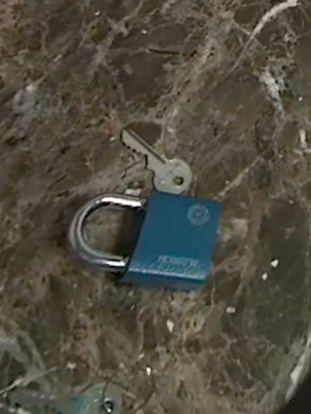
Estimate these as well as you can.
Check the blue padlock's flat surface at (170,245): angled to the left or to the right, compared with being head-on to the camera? Right
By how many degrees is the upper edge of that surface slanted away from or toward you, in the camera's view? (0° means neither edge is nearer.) 24 deg away
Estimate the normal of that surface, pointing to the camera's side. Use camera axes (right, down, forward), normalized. [0.30, -0.41, -0.86]
